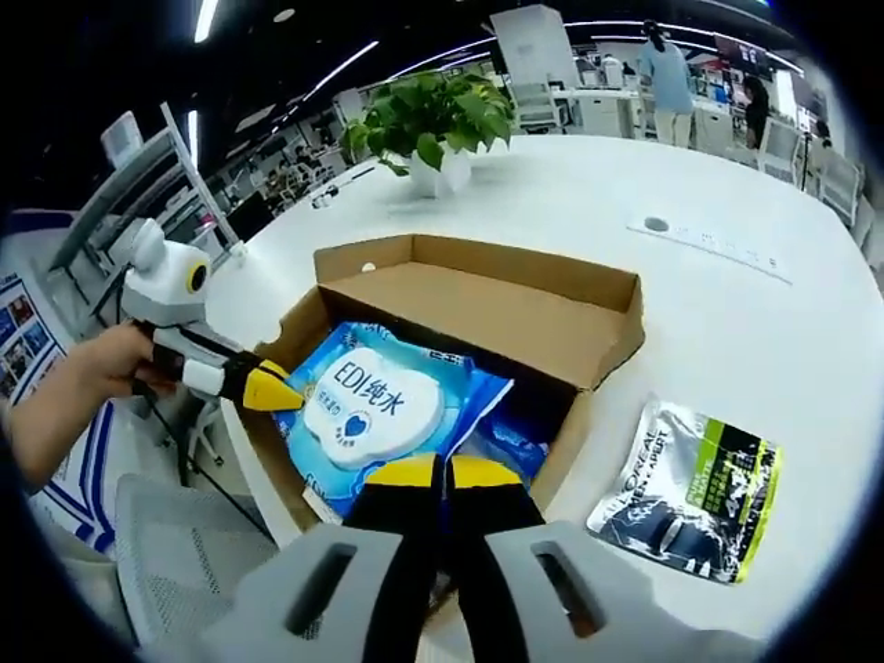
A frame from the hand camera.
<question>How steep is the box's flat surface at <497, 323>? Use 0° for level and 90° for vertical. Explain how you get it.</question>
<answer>Normal (right, down, forward): x=0.01, y=-0.90, z=-0.43
Up: x=-0.32, y=-0.66, z=-0.68
Result: 28 degrees</answer>
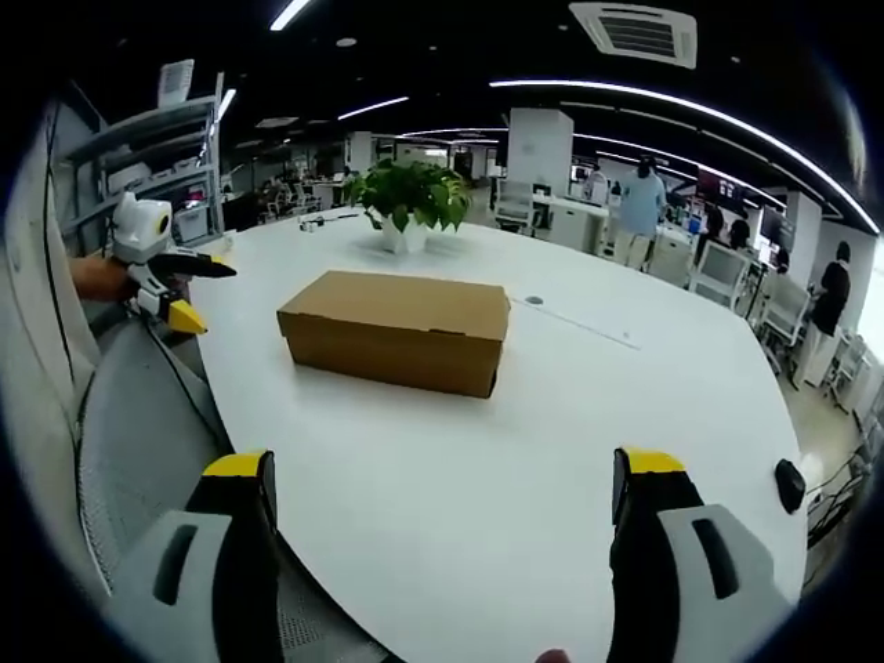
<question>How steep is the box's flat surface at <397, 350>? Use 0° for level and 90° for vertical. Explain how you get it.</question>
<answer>Normal (right, down, forward): x=-0.19, y=0.54, z=-0.82
Up: x=0.03, y=-0.84, z=-0.54
Result: 89 degrees</answer>
